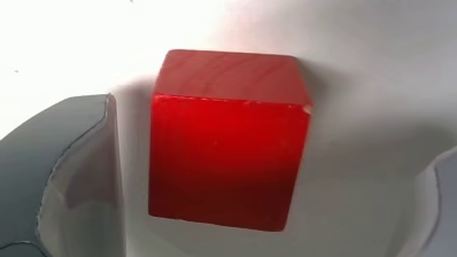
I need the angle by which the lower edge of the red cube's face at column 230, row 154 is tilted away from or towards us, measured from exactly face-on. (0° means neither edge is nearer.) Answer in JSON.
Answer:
{"direction": "away", "degrees": 28}
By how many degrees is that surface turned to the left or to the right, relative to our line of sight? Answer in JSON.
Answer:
{"direction": "left", "degrees": 2}
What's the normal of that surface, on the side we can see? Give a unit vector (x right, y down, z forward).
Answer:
[-0.03, 0.41, -0.91]
